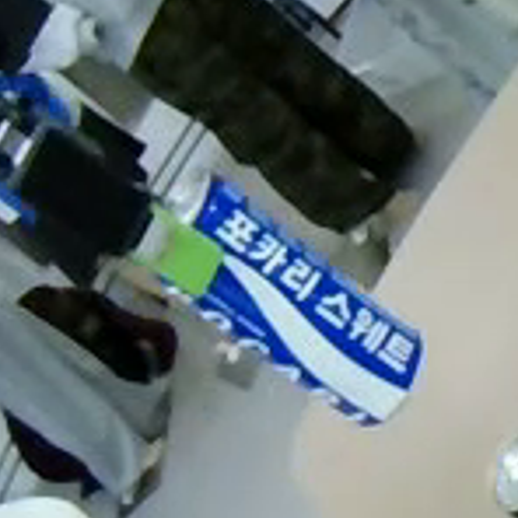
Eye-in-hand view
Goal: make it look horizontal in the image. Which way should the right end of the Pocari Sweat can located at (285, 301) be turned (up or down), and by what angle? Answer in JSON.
{"turn": "up", "degrees": 37}
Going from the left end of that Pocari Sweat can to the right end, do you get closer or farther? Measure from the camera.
farther
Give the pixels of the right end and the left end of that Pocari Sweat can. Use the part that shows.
(409, 391) and (164, 207)
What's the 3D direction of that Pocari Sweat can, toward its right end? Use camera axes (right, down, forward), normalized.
[0.76, 0.54, 0.35]
